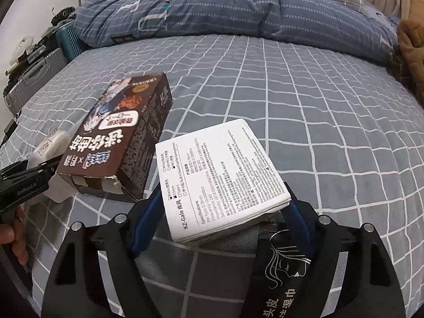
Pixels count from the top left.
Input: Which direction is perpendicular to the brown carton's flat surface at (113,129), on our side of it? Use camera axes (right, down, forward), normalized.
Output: x=-0.09, y=-0.57, z=-0.81
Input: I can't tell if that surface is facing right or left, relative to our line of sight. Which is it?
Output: Left
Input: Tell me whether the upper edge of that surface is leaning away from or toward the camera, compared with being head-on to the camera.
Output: Away
